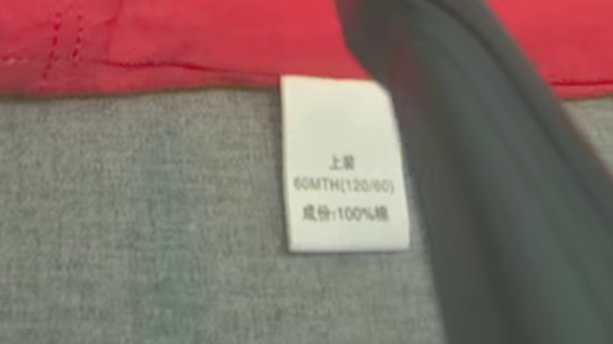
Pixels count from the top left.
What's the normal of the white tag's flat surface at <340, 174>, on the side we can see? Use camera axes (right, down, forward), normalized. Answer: [0.42, -0.11, -0.90]
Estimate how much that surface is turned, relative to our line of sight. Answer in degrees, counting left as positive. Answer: -27
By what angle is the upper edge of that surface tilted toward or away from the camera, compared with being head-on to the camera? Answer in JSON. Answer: {"direction": "away", "degrees": 7}
